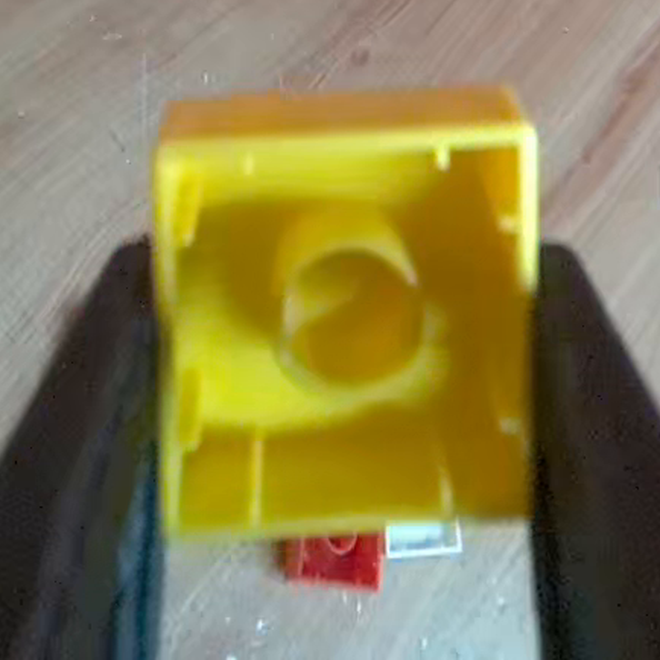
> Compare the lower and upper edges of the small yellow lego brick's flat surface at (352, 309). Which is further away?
lower
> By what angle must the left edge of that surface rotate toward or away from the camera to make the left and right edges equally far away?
turn it toward the camera by 2 degrees
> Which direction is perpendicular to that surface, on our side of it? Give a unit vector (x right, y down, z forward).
(-0.04, 0.54, -0.84)
